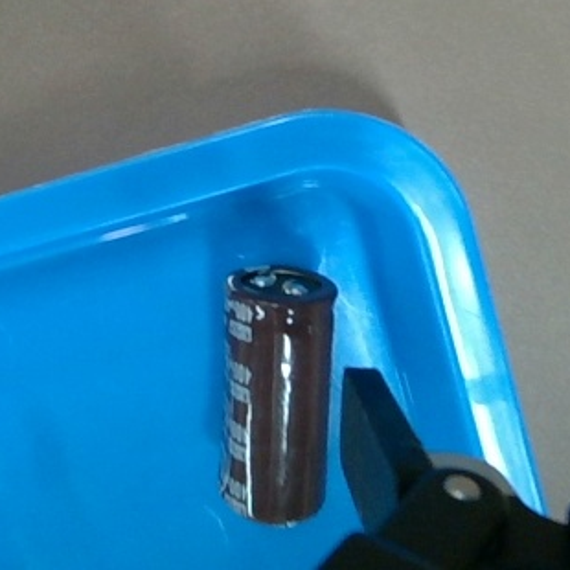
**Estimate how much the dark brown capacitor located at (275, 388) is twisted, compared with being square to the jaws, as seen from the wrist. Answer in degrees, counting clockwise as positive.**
0

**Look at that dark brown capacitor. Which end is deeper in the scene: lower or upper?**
Lower

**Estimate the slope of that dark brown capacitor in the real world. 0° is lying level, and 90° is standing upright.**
3°

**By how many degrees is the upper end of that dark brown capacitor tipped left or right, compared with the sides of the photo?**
1° right

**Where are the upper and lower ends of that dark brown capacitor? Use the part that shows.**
(276, 266) and (274, 523)

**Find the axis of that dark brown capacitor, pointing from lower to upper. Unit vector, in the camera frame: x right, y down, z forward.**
x=0.02, y=-0.93, z=-0.37

